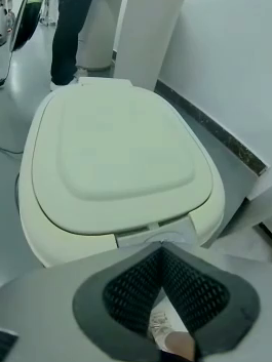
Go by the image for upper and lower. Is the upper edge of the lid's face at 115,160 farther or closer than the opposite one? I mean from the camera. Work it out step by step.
Normal (right, down, forward): x=0.12, y=-0.55, z=-0.82
Result: Farther
